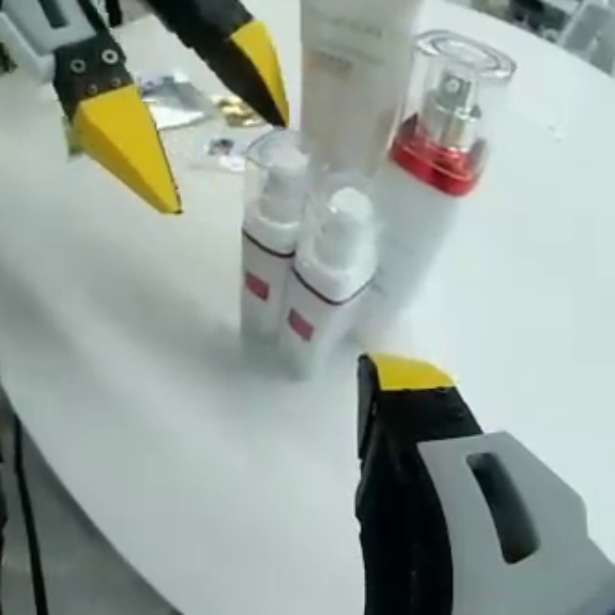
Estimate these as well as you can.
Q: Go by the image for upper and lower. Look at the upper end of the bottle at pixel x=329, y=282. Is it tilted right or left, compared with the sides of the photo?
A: Right.
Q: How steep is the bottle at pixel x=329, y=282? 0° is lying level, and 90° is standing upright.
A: 81°.
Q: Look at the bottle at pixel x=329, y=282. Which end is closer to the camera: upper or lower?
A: Upper.
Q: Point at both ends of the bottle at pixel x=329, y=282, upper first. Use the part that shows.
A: x=355, y=187 and x=296, y=375
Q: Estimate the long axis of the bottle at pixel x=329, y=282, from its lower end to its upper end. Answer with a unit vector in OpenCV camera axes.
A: (0.18, -0.64, -0.75)
